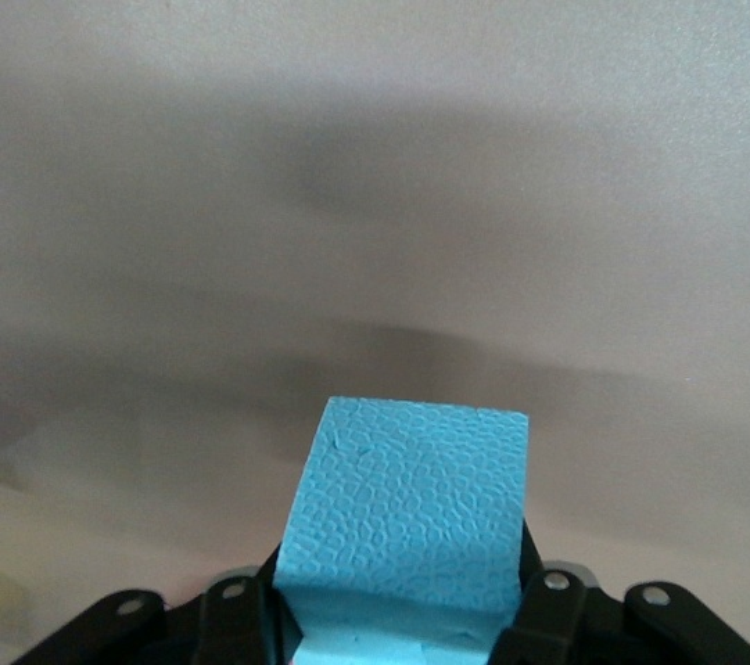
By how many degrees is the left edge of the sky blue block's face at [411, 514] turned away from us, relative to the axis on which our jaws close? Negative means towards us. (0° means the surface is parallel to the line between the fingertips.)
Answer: -1
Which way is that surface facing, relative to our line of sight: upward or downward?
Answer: up
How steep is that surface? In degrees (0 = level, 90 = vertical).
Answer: 72 degrees
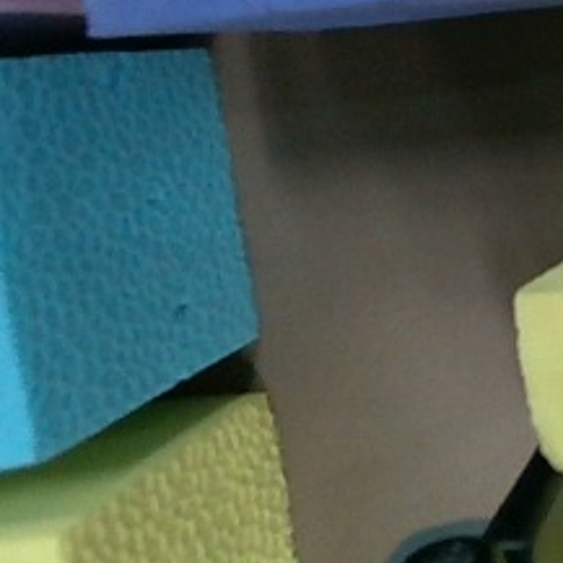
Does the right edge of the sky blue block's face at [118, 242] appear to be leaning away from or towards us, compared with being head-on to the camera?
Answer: away
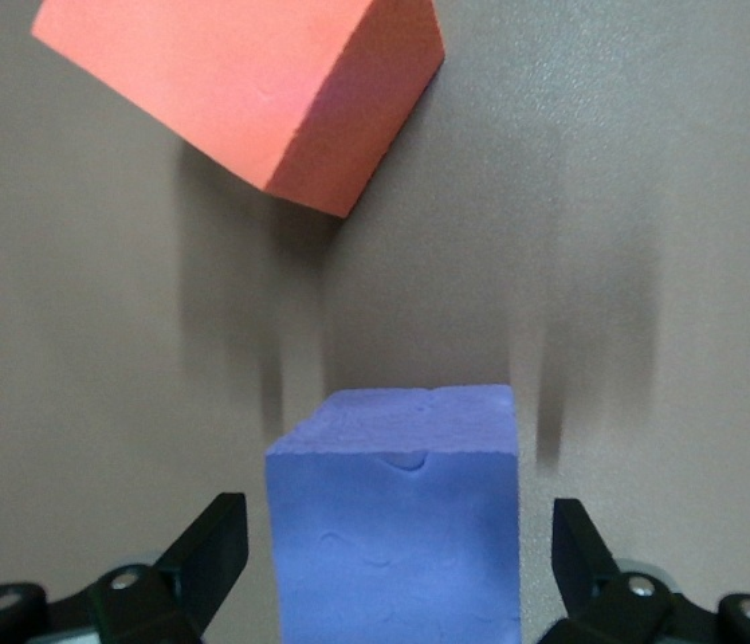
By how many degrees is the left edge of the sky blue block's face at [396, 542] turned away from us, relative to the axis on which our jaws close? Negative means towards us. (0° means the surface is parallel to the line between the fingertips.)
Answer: 7
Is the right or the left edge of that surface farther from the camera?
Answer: left
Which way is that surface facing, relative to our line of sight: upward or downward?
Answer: down
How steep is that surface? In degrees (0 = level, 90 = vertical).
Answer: 1 degree
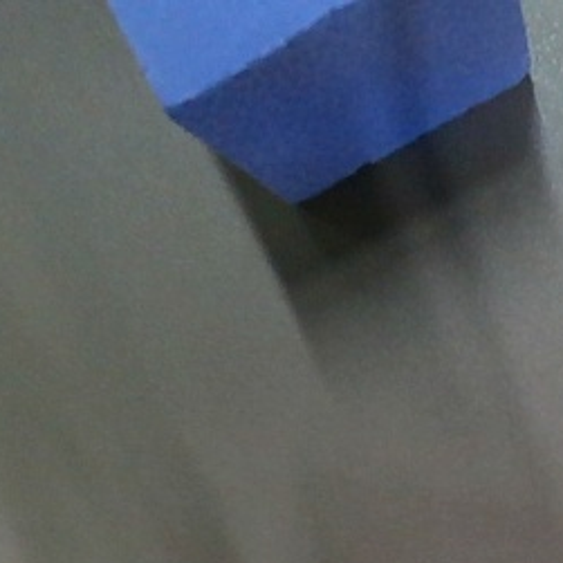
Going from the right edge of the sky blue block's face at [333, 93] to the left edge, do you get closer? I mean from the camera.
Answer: yes
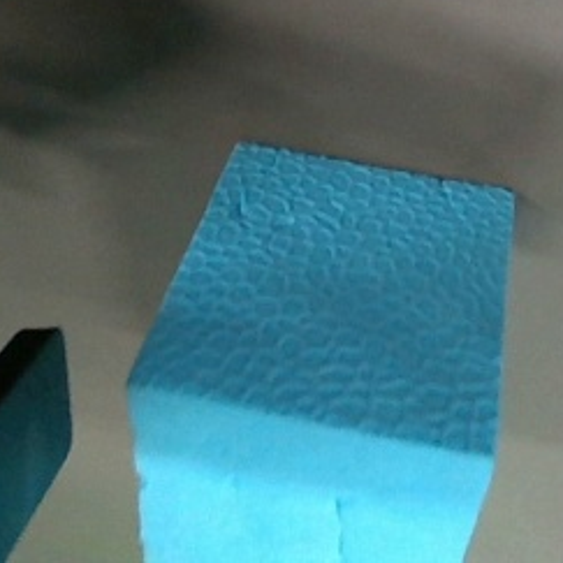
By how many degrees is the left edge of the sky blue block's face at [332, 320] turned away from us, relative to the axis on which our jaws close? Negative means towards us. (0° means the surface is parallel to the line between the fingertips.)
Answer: -7
